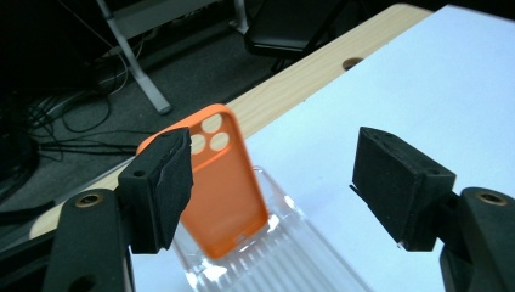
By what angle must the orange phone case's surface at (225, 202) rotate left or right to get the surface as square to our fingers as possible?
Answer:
Turn it left by 31°.
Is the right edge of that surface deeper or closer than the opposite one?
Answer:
Deeper.
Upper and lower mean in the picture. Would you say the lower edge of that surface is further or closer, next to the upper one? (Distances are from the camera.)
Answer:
Further.
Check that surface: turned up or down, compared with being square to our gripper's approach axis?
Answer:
Down.
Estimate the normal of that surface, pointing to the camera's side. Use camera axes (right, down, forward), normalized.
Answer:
x=0.51, y=0.41, z=-0.76
